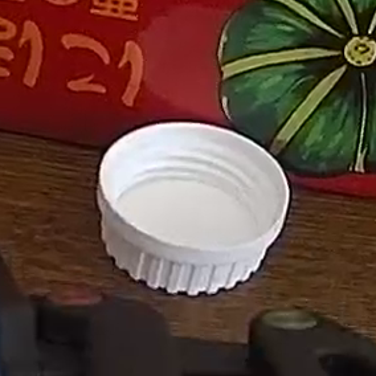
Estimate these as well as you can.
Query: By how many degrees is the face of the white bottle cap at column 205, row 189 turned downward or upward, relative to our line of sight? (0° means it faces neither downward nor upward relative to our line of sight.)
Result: 43 degrees upward
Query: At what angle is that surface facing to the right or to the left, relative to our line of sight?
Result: 10 degrees to the right
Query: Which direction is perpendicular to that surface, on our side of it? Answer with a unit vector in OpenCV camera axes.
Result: (0.11, -0.68, -0.72)
